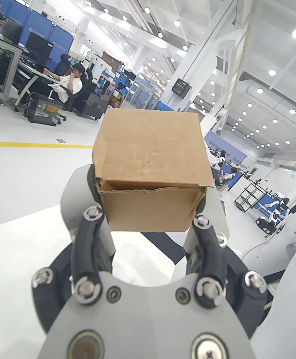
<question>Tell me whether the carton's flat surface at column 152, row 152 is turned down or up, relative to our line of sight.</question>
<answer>Up</answer>
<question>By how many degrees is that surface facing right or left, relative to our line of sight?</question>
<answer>4 degrees right</answer>
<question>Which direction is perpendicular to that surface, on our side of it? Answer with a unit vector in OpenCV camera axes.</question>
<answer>(0.03, -0.54, -0.84)</answer>
